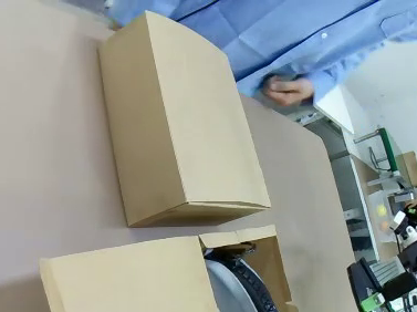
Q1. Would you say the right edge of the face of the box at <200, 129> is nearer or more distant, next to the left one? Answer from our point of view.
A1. More distant

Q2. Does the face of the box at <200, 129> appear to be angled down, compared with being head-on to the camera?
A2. No

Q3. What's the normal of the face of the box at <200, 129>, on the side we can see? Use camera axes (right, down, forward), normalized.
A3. [0.78, -0.35, -0.52]

